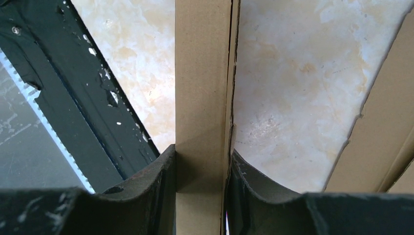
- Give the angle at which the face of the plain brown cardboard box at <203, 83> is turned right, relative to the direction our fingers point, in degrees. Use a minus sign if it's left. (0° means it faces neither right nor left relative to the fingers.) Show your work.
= Normal (right, down, forward): [-0.21, 0.21, -0.96]
Fingers: [0.00, -0.76, 0.65]
Result: -16
